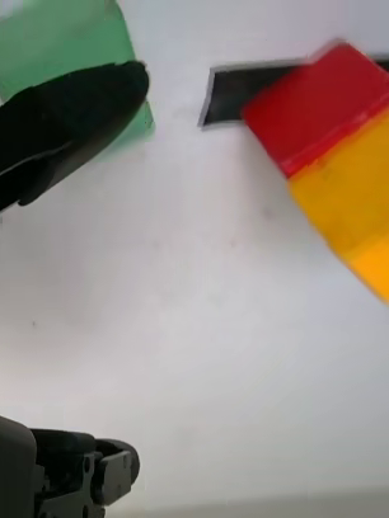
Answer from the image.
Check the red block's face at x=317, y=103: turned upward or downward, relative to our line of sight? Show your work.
Normal (right, down, forward): (-0.46, -0.49, -0.74)
Result: Upward

